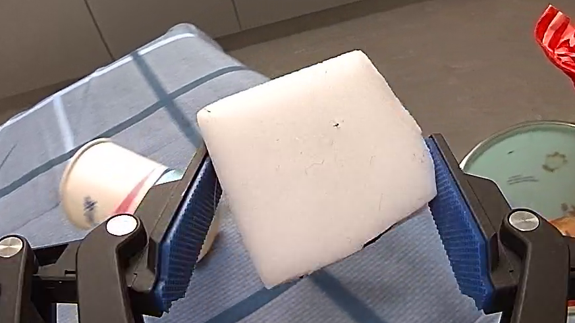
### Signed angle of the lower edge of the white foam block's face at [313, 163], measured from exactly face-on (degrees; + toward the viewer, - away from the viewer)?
18

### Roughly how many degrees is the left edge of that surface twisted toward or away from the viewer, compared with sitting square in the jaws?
4 degrees toward

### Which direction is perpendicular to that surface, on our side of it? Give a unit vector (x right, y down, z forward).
x=0.02, y=-0.31, z=-0.95

